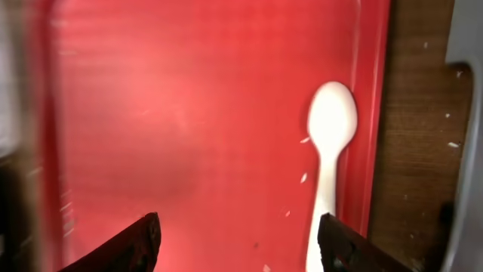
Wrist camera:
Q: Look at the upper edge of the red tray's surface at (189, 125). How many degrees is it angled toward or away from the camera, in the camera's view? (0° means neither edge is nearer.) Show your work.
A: Normal (right, down, forward): x=-0.21, y=0.11, z=-0.97
Result: 4 degrees toward
